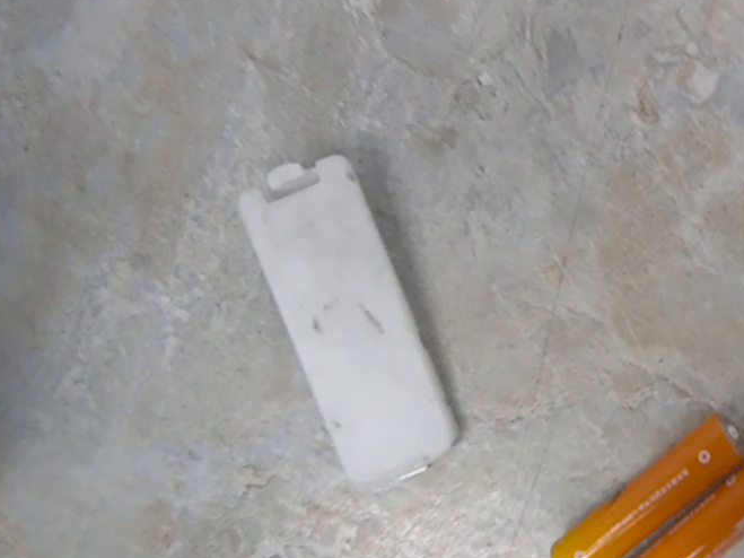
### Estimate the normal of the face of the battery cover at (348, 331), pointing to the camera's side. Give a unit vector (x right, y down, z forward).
x=-0.45, y=0.09, z=-0.89

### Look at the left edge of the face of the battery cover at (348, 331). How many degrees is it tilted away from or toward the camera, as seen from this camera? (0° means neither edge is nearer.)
28° away.

